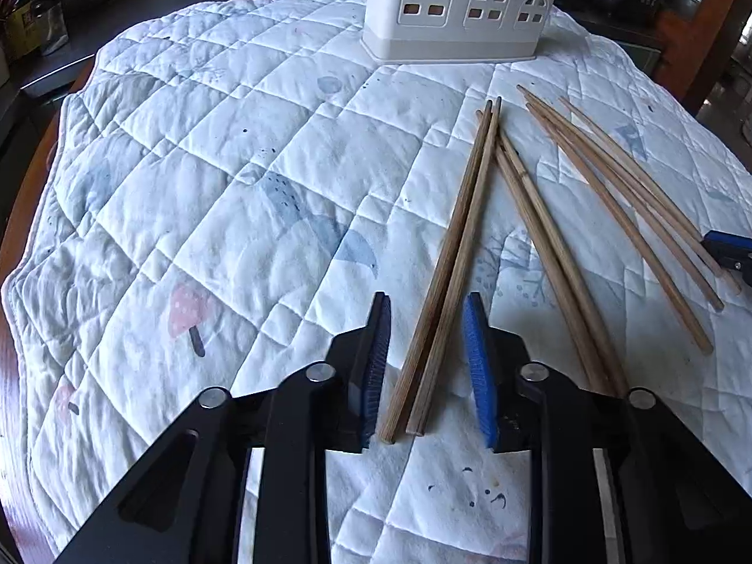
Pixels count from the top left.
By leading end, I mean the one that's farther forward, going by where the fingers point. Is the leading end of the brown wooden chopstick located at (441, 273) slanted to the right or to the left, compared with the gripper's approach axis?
right

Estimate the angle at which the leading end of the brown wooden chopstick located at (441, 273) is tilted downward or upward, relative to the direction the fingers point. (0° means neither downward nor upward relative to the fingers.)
32 degrees up

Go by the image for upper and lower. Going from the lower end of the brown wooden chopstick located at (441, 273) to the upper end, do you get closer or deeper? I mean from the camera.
deeper

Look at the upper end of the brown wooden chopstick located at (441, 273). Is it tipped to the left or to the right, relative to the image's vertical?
right

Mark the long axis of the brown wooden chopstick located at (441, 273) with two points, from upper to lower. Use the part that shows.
(490, 101) and (387, 443)

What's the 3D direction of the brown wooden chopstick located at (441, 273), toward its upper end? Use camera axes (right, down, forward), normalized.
(0.35, -0.82, 0.46)

